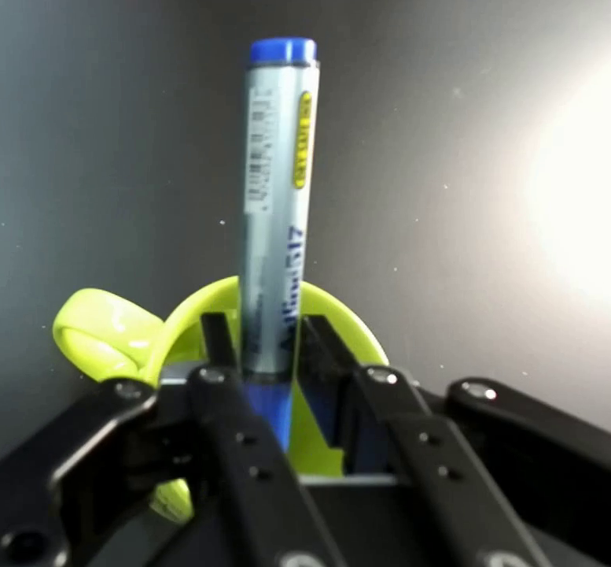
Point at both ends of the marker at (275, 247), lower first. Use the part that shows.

(261, 446) and (289, 37)

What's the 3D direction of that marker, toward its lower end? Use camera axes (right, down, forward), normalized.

[-0.08, 0.96, 0.28]

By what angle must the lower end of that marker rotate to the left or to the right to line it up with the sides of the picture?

Turn it 4° right.

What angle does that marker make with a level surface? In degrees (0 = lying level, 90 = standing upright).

36°.

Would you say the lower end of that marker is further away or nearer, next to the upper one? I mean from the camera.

Further away.

